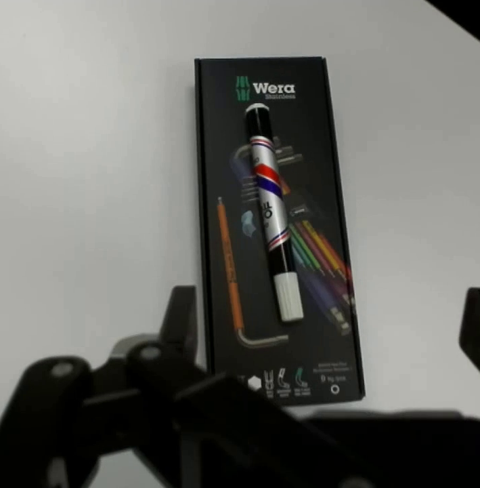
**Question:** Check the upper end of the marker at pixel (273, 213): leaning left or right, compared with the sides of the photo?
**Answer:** Left.

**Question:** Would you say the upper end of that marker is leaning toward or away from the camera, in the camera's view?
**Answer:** Away.

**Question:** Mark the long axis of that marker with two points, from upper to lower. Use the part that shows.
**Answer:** (255, 103) and (291, 321)

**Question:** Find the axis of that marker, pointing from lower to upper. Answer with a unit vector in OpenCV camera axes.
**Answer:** (-0.14, -0.95, 0.27)

